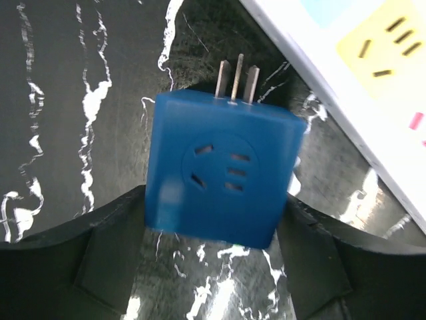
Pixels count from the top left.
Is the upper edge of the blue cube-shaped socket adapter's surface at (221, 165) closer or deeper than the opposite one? Closer
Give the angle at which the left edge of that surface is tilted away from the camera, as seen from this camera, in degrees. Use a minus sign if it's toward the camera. 2
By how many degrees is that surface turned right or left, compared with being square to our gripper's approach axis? Left by 5°
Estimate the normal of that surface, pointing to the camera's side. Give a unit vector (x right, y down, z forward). x=-0.07, y=0.29, z=-0.95
